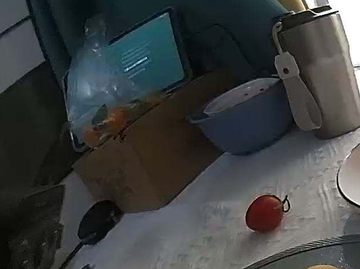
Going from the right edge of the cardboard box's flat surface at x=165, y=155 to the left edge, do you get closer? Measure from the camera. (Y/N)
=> Y
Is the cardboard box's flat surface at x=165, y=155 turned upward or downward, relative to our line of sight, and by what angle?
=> 7° up.
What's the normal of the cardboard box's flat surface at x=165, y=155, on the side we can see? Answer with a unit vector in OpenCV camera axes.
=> x=0.53, y=-0.14, z=-0.84
